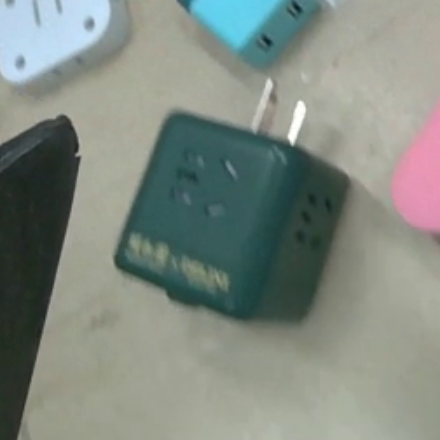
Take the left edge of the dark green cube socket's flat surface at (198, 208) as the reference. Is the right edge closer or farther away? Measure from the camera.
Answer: Closer.
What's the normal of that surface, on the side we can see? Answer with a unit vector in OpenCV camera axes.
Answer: x=-0.43, y=-0.16, z=-0.89
